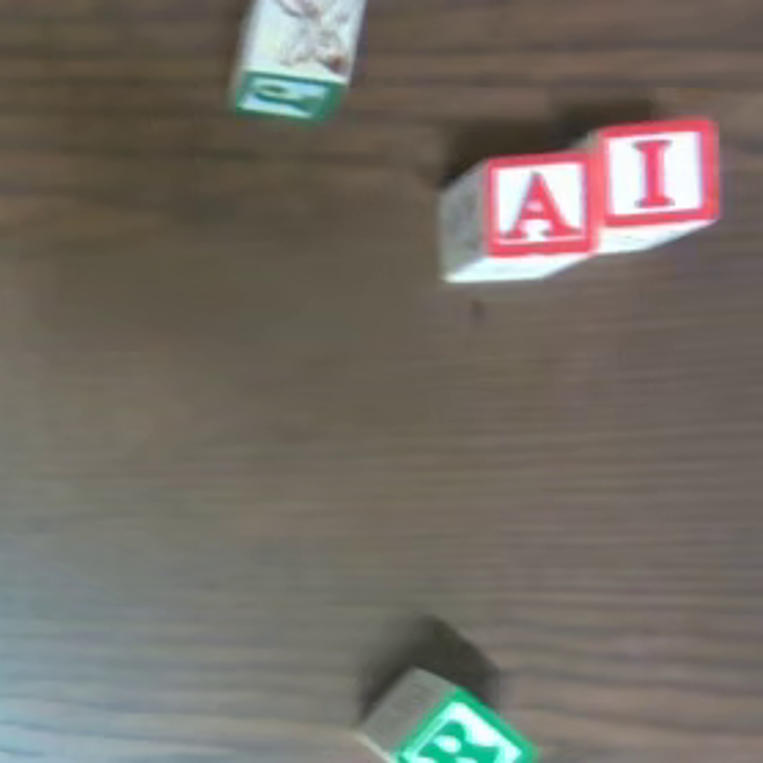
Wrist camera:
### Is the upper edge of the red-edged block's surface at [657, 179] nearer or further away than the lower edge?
Further away

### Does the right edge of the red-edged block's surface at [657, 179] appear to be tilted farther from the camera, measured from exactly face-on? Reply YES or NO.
YES

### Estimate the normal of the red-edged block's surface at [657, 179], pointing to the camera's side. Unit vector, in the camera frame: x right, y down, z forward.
(0.36, -0.11, -0.93)

